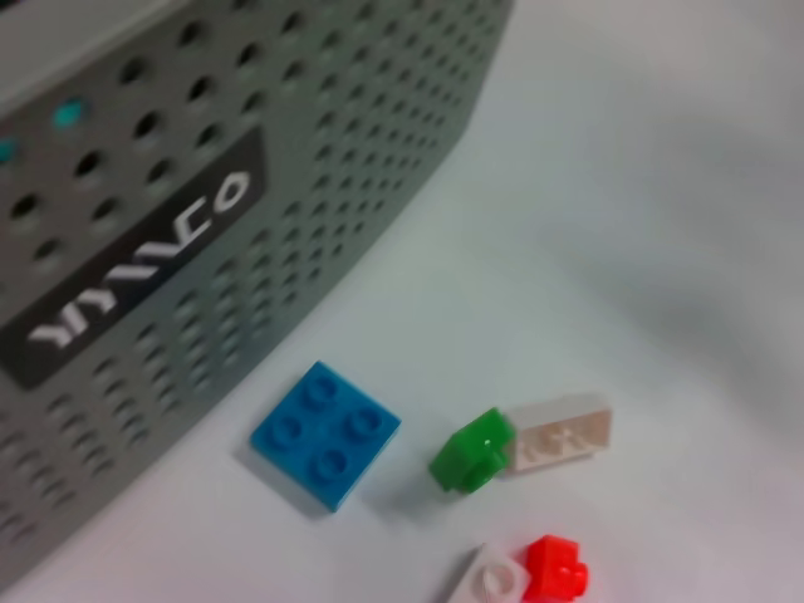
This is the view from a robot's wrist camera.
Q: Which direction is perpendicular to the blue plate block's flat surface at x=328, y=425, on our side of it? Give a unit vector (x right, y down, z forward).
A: x=0.14, y=-0.48, z=-0.86
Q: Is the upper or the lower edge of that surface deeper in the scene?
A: The upper edge.
